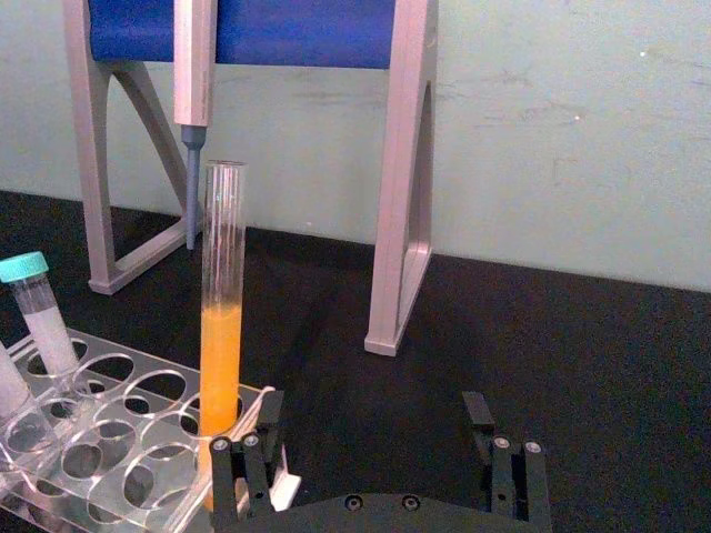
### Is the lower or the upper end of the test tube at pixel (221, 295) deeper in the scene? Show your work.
Ends: lower (218, 435); upper (226, 161)
Axis, upper to lower (right, down, forward): x=-0.11, y=0.96, z=0.25
Result: lower

